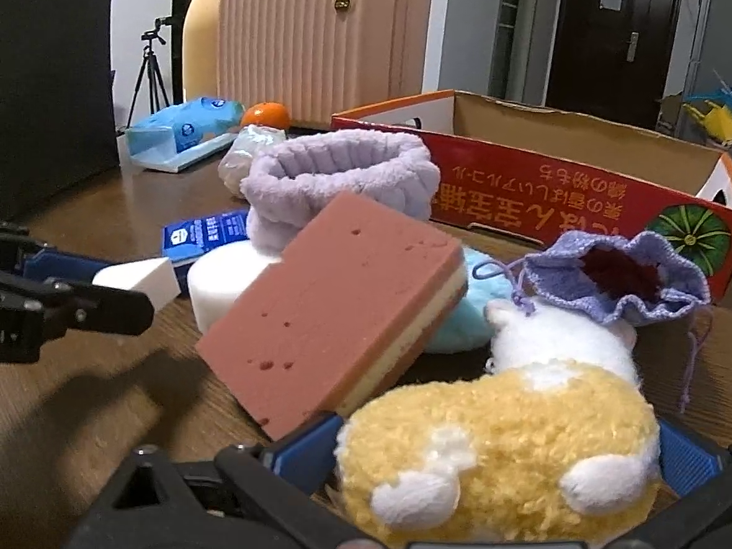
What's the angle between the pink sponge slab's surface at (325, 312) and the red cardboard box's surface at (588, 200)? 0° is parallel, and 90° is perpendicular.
67 degrees

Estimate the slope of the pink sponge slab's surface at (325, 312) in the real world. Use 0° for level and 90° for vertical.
26 degrees

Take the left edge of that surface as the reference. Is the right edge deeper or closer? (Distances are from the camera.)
closer

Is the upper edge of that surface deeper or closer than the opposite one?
deeper

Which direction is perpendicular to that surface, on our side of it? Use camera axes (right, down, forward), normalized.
[-0.27, -0.60, -0.75]

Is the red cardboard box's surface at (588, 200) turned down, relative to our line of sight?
yes

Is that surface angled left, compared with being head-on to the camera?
yes

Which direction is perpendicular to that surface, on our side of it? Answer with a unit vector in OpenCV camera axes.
[-0.57, 0.46, -0.68]

